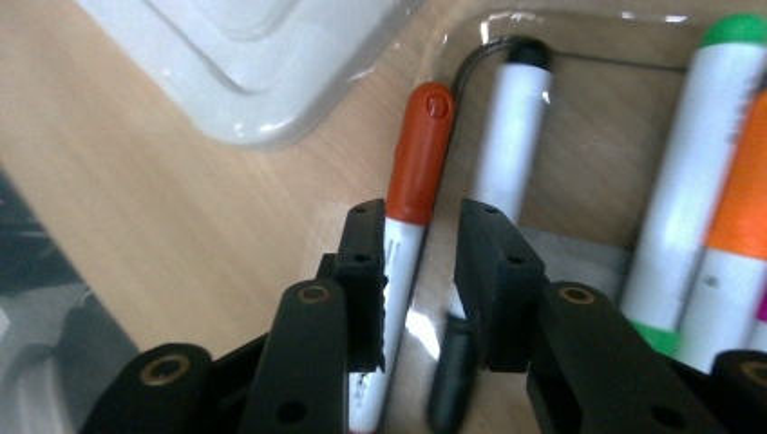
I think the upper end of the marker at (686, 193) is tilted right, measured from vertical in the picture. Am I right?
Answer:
Yep.
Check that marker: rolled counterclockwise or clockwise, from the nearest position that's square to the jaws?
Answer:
Clockwise.
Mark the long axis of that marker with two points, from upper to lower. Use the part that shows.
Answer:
(742, 14) and (640, 344)
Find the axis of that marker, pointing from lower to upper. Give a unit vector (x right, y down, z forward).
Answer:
[0.21, -0.97, -0.11]
